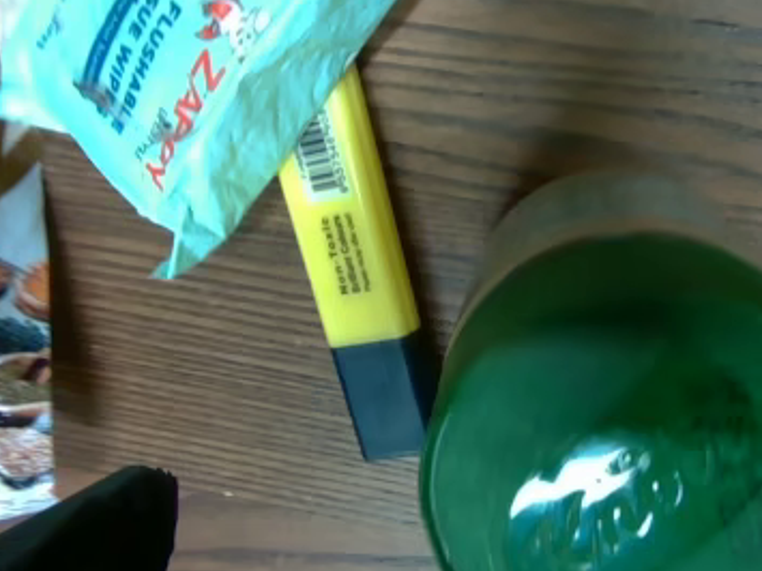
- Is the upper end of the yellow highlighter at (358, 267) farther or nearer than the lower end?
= Nearer.
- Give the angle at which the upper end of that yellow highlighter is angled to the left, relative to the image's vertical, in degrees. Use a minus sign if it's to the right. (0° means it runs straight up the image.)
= 14
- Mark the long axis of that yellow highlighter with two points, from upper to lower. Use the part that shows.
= (310, 76) and (405, 454)
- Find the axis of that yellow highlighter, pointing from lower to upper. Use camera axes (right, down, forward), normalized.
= x=-0.23, y=-0.95, z=-0.23
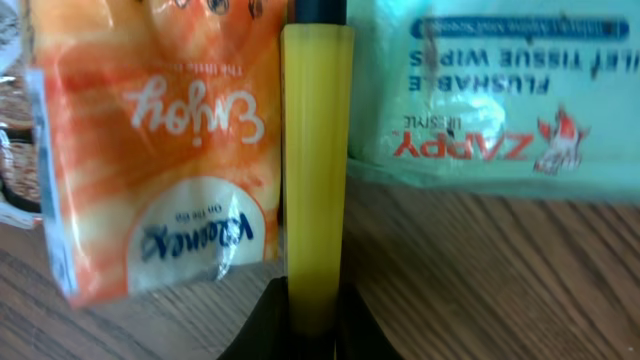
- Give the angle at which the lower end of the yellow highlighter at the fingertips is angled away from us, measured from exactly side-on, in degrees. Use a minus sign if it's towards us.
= 17
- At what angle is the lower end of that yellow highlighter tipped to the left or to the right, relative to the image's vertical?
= 1° to the left.
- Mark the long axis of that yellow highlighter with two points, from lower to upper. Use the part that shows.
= (314, 337) and (318, 0)
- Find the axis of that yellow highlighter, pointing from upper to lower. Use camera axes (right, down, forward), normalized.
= x=-0.02, y=0.96, z=0.26
